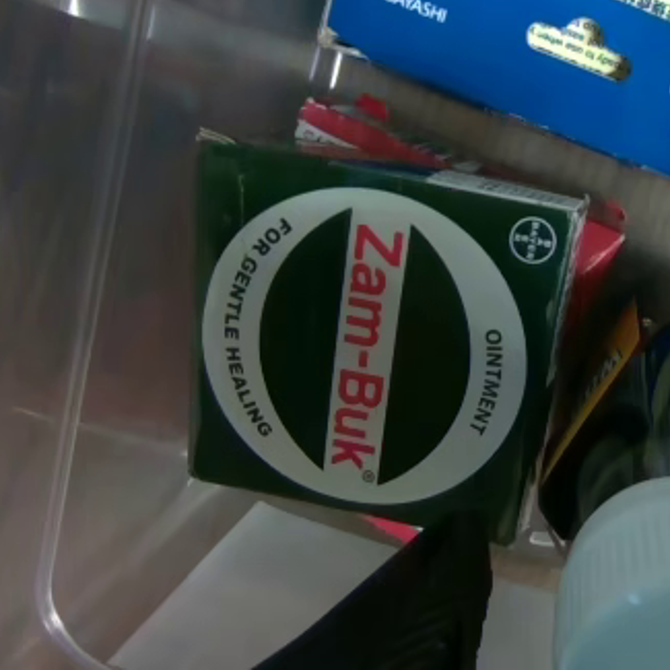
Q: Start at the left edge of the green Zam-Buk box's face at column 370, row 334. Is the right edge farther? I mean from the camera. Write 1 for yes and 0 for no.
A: 0
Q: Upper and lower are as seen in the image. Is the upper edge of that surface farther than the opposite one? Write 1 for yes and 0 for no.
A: 0
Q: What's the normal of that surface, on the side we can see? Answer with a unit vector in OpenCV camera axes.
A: [-0.40, 0.27, -0.88]
